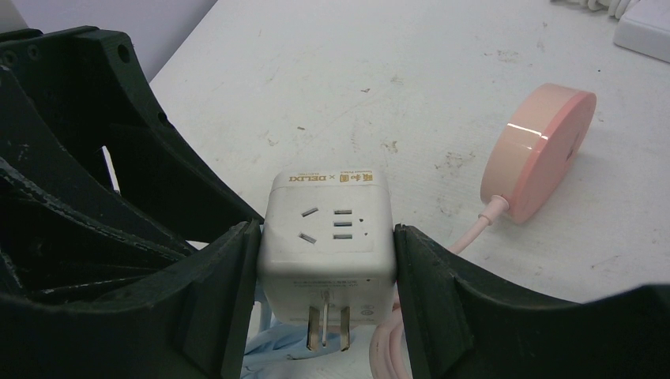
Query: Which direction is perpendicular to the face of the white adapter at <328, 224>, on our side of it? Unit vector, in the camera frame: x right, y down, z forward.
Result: x=-0.07, y=-0.66, z=-0.75
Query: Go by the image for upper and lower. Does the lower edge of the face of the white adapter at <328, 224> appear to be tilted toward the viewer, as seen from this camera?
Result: yes
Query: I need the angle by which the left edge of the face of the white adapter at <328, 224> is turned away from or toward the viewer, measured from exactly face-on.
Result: 6 deg away
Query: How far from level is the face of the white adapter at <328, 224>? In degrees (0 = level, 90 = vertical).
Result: 20 deg
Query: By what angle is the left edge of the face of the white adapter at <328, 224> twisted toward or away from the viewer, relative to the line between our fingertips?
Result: 5 deg away
